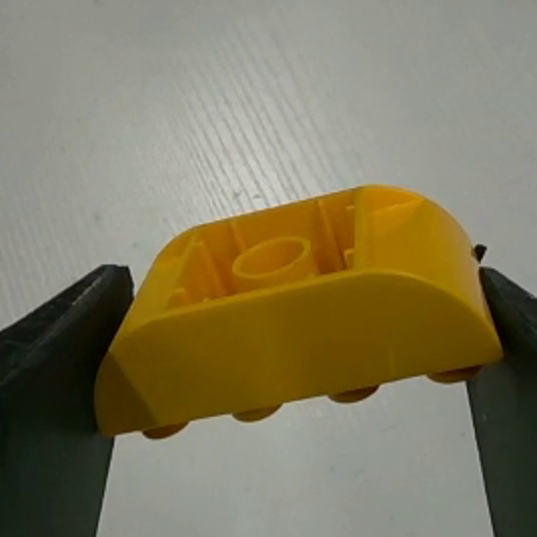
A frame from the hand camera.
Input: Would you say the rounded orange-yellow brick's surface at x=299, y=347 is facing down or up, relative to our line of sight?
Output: Down
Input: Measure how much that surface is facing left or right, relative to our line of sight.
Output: 5° left
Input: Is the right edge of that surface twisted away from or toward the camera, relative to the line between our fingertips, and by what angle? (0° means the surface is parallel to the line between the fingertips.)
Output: 4° toward the camera
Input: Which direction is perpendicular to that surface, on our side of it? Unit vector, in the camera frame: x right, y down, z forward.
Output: [-0.11, 0.43, -0.89]
